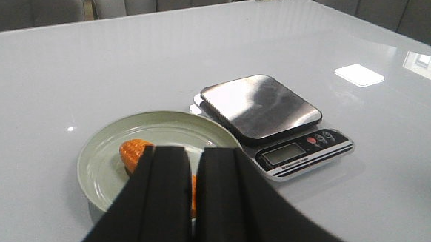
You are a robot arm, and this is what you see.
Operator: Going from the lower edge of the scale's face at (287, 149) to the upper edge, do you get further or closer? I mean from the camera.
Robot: Further
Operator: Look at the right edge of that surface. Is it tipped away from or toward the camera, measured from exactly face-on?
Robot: Away
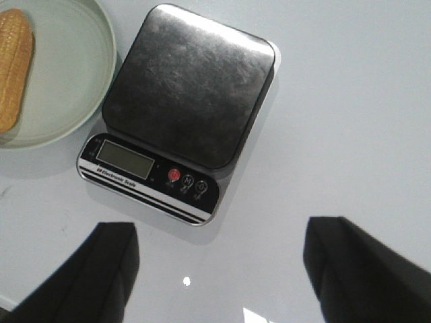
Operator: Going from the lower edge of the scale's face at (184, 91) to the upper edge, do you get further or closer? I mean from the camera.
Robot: Further
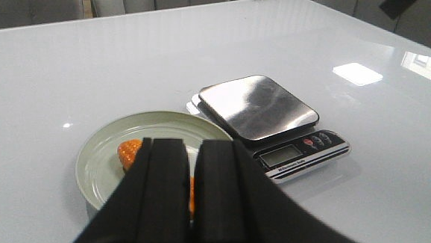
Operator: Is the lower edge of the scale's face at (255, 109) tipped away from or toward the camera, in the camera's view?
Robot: Toward
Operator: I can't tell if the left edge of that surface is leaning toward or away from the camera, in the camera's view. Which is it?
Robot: Toward
